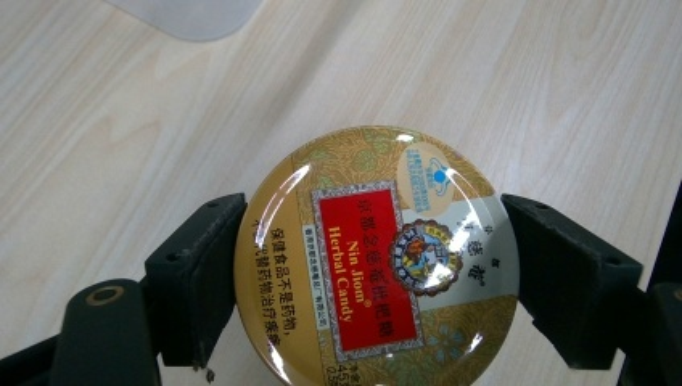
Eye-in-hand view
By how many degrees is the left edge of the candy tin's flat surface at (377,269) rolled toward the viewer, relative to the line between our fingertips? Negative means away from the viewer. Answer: 4
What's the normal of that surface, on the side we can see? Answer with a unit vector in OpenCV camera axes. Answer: x=0.06, y=-0.12, z=-0.99
